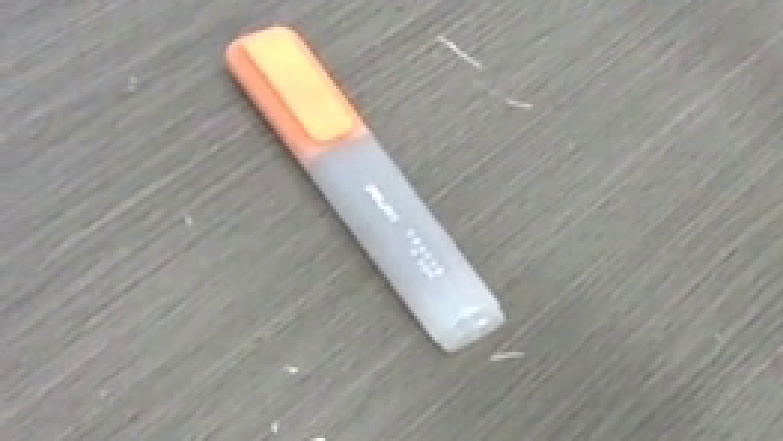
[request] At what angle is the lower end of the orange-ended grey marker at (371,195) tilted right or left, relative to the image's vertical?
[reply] right by 37°
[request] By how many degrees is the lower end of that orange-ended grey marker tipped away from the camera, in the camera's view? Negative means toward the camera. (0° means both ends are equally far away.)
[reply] -24
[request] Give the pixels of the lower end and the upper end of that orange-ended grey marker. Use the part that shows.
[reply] (479,340) and (249,31)
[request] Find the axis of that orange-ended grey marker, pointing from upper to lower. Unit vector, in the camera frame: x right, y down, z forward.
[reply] [0.52, 0.77, -0.37]
